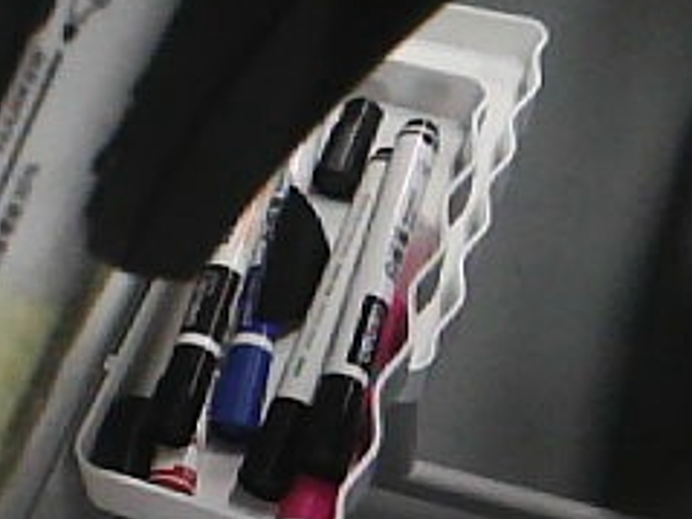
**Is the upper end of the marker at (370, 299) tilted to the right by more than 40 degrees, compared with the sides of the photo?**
Nope

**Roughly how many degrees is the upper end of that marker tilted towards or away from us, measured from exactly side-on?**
Away from us by 39 degrees

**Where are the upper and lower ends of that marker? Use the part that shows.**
(424, 119) and (317, 475)

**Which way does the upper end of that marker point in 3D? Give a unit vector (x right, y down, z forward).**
x=0.23, y=-0.74, z=0.63

